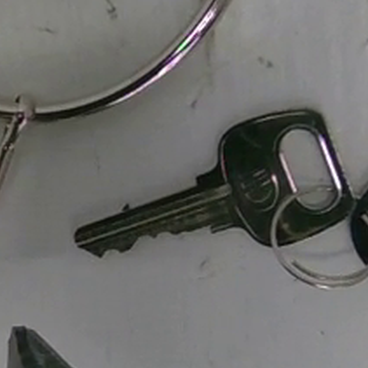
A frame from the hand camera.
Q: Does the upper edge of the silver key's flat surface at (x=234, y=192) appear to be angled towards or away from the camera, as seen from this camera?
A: Towards.
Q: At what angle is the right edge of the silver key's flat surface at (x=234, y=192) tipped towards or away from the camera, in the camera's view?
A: Towards by 6 degrees.
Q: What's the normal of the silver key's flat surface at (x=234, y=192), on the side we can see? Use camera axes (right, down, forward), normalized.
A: x=-0.16, y=0.20, z=-0.97
